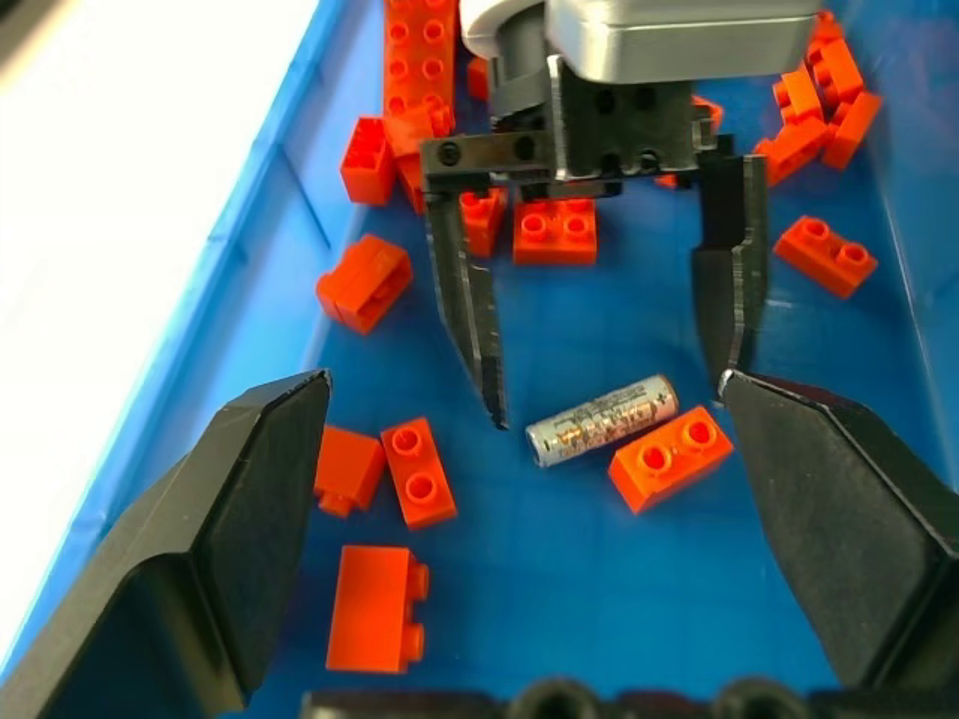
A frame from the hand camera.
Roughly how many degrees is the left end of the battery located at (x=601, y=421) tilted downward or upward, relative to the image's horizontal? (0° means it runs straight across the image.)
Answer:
Down by 23 degrees
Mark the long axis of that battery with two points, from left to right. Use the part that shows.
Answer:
(x=532, y=451) and (x=673, y=390)
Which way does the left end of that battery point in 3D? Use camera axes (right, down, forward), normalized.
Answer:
(-0.92, 0.39, -0.05)
